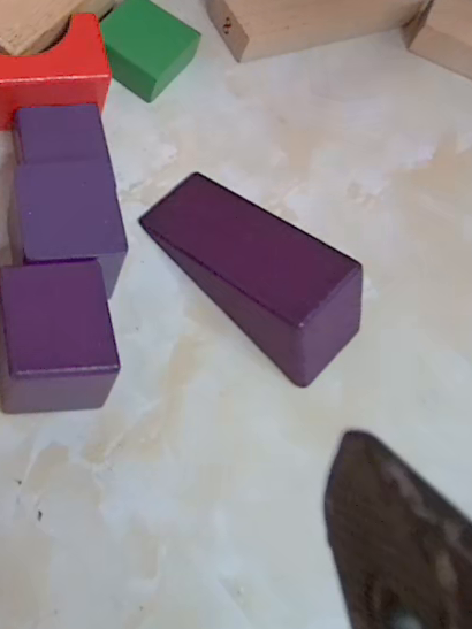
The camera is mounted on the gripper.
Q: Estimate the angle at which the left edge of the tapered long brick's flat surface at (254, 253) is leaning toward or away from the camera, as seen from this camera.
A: Away by 5°.
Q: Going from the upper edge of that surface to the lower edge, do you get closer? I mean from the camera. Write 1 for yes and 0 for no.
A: 1
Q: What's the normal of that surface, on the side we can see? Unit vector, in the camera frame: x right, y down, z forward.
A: [-0.09, -0.51, -0.86]
